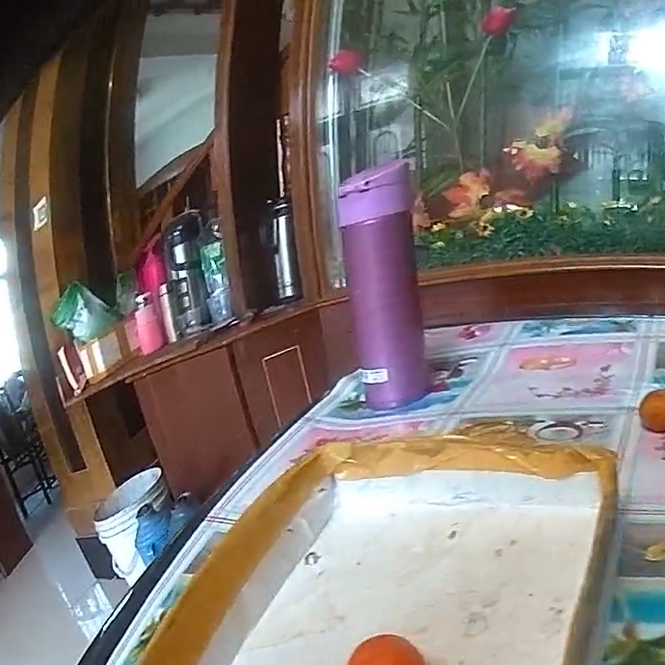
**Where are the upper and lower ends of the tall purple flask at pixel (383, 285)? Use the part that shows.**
(373, 166) and (402, 405)

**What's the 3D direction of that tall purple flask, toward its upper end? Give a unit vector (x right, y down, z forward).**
x=-0.25, y=-0.95, z=-0.18

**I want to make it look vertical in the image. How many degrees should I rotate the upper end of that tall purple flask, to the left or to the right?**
Turn it to the right by 7°

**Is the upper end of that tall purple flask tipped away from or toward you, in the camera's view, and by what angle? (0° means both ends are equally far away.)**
Toward me by 7°

